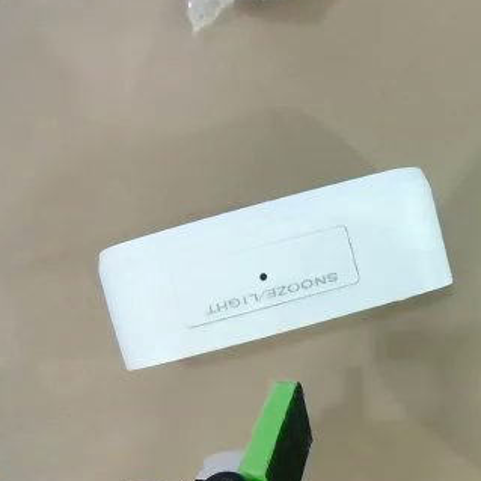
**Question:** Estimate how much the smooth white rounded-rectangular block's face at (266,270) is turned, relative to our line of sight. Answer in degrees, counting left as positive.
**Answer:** 8

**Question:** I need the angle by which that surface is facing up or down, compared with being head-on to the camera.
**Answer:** up by 3°

